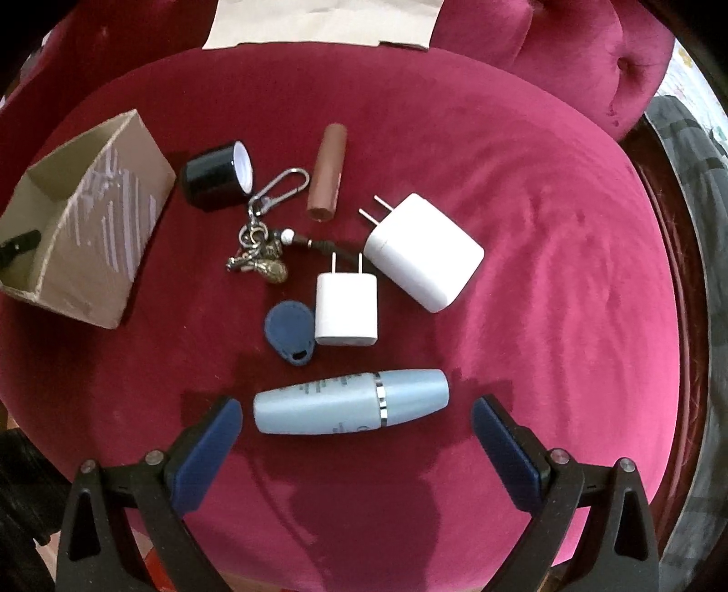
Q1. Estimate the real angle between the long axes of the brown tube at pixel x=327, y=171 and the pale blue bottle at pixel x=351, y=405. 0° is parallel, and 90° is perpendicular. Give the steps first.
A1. Ends: upper x=337, y=122; lower x=319, y=221
Axis, lower to upper (right, down, forward): (0.08, -0.96, 0.26)
Other ends: right x=448, y=386; left x=253, y=417
Other axis, left to right: (0.98, -0.14, 0.11)
Result: 76 degrees

